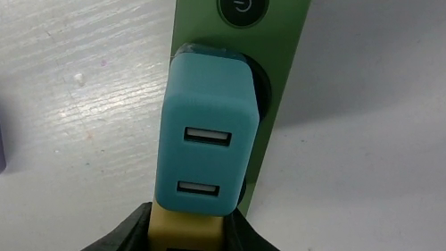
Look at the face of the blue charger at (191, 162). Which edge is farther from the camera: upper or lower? the lower edge
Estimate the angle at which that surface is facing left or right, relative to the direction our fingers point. 2 deg left
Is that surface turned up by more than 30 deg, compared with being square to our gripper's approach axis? no
